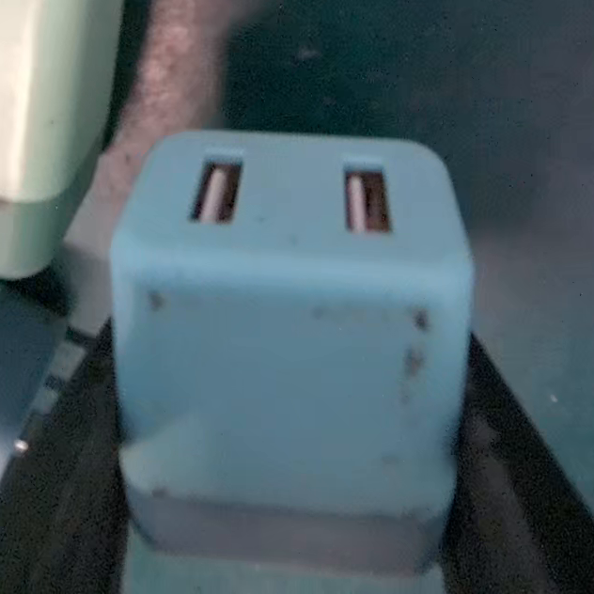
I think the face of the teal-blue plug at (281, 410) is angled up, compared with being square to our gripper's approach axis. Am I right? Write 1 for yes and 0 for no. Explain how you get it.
Normal (right, down, forward): (0.01, 0.59, -0.81)
Fingers: (-0.04, -0.77, 0.64)
Result: 1
